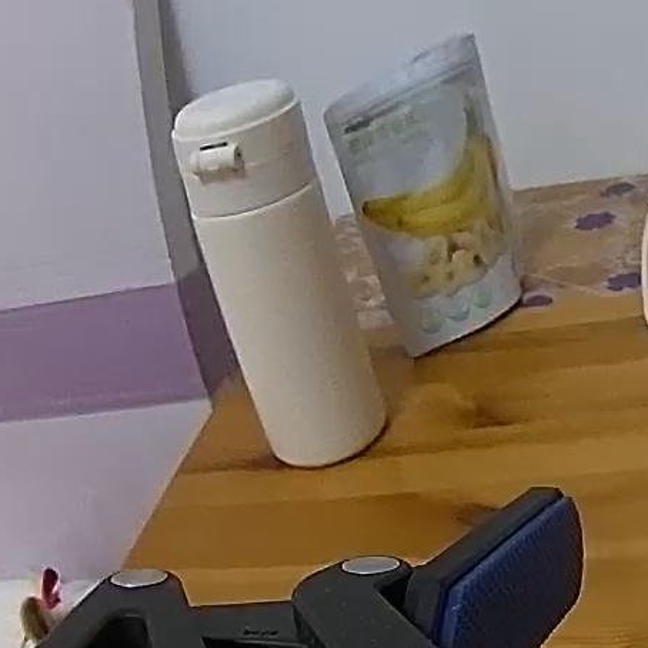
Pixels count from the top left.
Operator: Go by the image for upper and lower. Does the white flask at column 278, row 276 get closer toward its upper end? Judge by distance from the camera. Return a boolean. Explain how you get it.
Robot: Ends: upper column 231, row 85; lower column 336, row 463
Axis, lower to upper (right, down, forward): (-0.26, -0.87, -0.43)
Result: true
